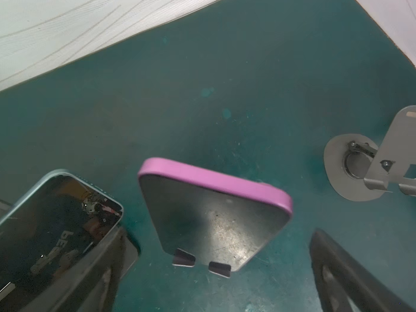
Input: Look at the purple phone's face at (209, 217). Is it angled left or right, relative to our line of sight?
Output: Left.
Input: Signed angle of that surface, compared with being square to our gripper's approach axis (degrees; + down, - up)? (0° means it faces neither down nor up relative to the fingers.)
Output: 20
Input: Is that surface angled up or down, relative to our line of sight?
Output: Down.
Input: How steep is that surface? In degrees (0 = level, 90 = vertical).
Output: 65°.
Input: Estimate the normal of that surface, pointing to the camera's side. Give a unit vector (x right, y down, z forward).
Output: [-0.22, 0.79, -0.57]
